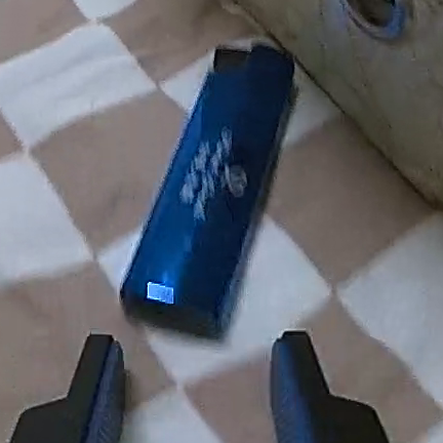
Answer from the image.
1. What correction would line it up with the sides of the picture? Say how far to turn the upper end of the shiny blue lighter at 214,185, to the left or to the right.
turn it left by 19 deg
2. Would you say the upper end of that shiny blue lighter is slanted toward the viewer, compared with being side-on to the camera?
no
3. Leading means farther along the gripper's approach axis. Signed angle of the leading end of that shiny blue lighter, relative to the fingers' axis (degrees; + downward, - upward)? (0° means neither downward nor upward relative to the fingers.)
-40
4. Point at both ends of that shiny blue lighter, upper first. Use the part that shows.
263,43 and 164,327
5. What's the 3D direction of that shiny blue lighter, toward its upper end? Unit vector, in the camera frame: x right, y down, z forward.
[0.27, -0.81, 0.52]
